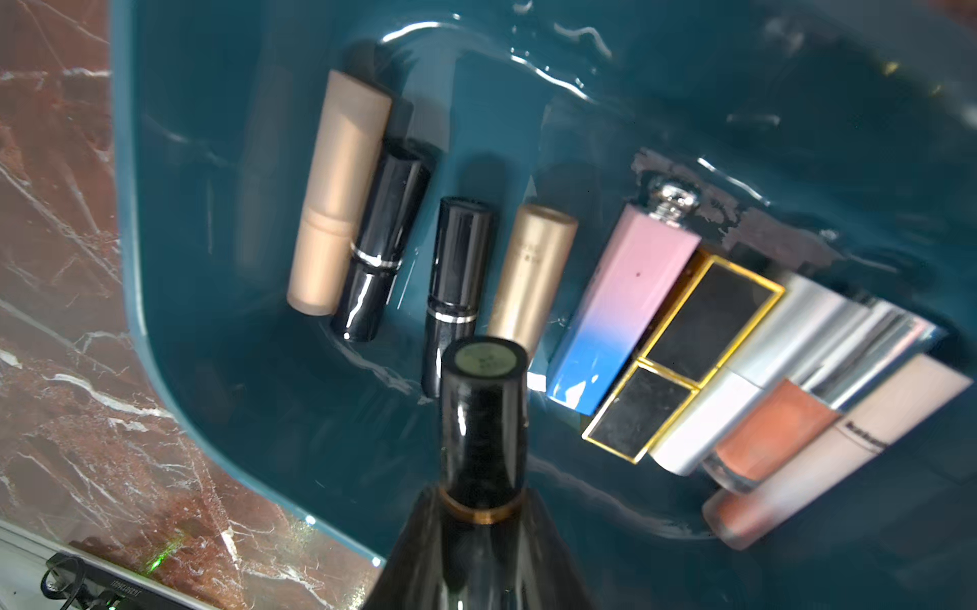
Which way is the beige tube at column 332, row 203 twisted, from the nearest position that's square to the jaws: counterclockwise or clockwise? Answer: clockwise
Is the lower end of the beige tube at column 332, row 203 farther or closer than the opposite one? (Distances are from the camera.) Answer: farther
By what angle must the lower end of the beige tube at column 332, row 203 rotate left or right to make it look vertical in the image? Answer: turn it 12 degrees right
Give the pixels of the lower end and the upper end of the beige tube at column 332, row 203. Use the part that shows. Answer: column 309, row 315 and column 358, row 80
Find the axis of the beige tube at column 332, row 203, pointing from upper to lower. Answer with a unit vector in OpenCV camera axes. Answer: (-0.40, 0.81, 0.42)
